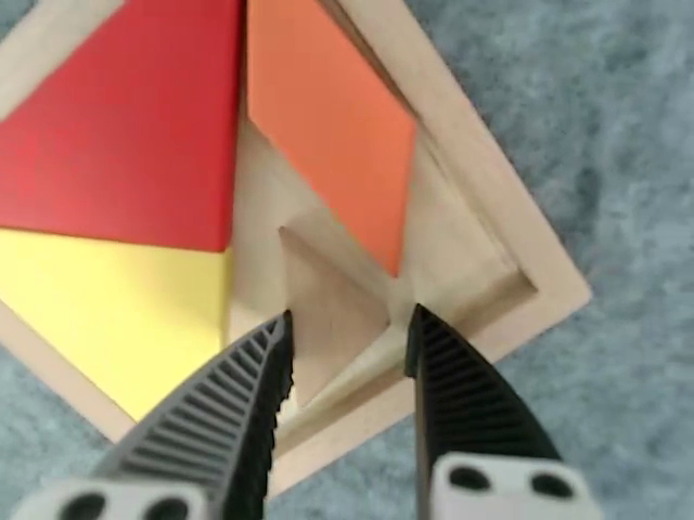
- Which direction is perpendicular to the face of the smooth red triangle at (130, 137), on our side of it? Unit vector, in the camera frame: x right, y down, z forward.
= (-0.02, 0.33, -0.94)
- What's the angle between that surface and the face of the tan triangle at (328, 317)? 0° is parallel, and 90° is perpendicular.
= 5 degrees.
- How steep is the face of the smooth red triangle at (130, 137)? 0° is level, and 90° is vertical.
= 1 degree.
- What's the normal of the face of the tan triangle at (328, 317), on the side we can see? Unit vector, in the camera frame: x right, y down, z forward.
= (0.04, 0.26, -0.96)
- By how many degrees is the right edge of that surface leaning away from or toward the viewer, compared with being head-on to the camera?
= 0 degrees.
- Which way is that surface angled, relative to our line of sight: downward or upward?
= Down.
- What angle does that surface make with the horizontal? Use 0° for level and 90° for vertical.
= 6 degrees.
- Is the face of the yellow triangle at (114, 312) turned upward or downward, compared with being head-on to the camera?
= Down.
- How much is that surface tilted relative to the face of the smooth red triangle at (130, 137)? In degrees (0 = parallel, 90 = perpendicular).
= 1 degree.
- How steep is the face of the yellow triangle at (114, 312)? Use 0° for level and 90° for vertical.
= 0 degrees.
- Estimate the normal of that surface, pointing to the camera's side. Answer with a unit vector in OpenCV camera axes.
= (-0.01, 0.36, -0.93)
